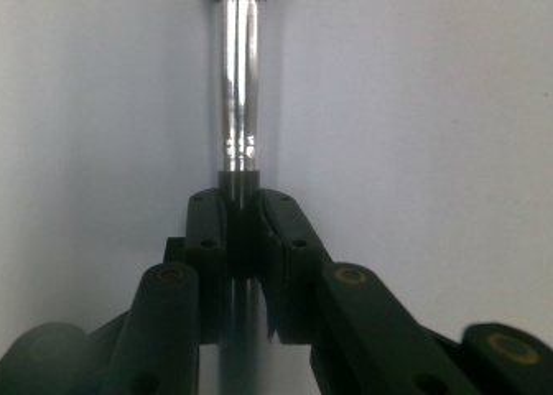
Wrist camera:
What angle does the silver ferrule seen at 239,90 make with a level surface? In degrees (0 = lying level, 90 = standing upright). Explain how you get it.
Ends: upper 241,0; lower 238,170
Axis, lower to upper (right, down, forward): x=0.03, y=-0.99, z=-0.11
Up: x=0.15, y=0.08, z=-0.99
Result: 2°.
